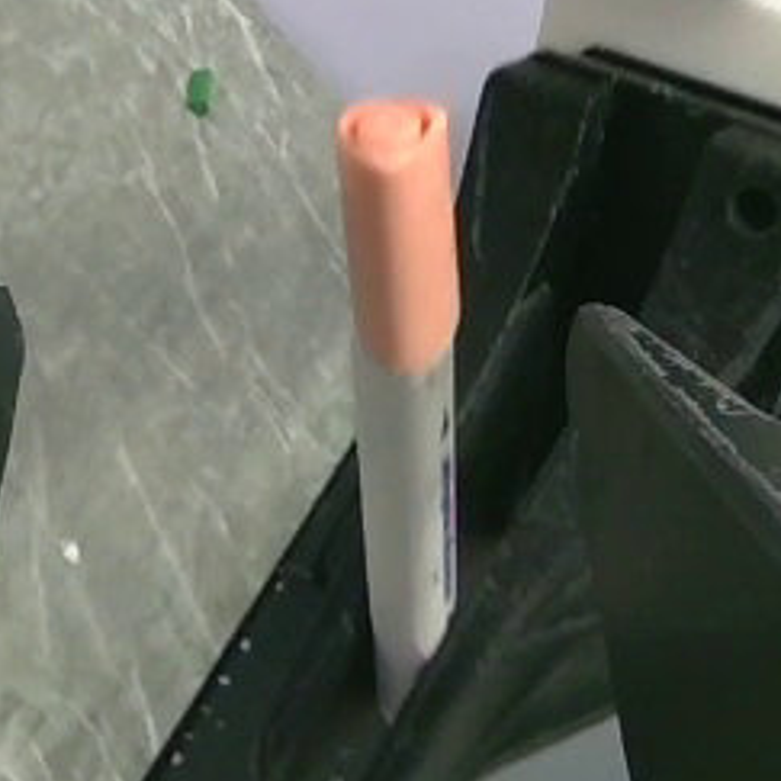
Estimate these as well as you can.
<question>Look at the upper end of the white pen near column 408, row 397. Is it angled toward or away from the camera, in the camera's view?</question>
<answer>toward the camera</answer>
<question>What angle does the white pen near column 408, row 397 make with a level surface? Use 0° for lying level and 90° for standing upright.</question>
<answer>44 degrees</answer>
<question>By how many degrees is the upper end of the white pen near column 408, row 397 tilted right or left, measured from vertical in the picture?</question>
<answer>2 degrees left</answer>
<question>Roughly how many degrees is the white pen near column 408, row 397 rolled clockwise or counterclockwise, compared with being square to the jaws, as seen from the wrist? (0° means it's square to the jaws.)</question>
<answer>3 degrees counterclockwise</answer>
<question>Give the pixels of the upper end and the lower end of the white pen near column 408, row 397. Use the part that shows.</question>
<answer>column 400, row 101 and column 416, row 714</answer>
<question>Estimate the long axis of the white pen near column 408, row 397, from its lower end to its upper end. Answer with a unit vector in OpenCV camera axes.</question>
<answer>x=-0.02, y=-0.65, z=-0.76</answer>
